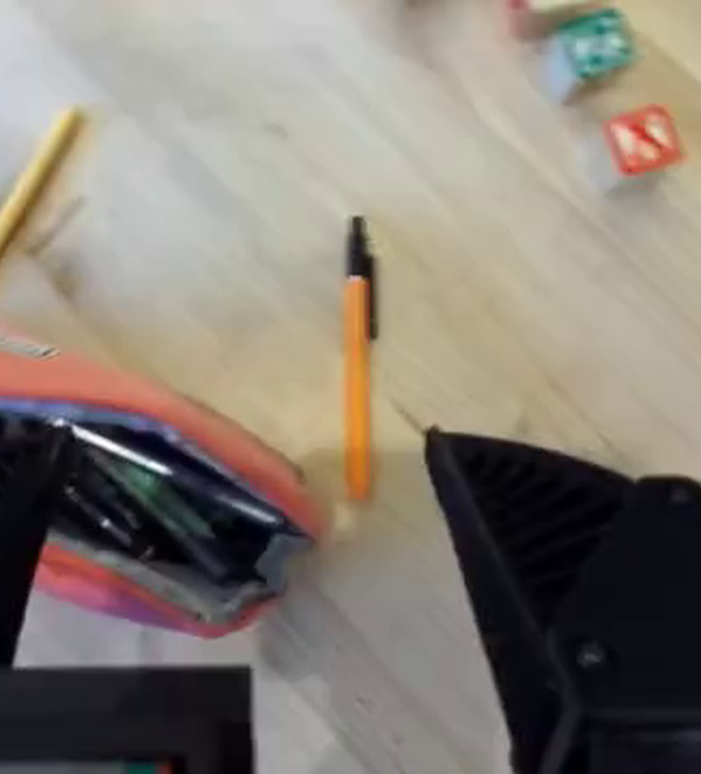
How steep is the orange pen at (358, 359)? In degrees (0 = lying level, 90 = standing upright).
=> 1°
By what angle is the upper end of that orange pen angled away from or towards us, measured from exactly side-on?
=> 6° away
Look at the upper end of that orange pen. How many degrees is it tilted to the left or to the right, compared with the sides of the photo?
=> 0°
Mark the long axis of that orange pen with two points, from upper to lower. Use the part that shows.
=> (359, 218) and (357, 499)
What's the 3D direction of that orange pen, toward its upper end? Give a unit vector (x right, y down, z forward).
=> (0.01, -1.00, 0.07)
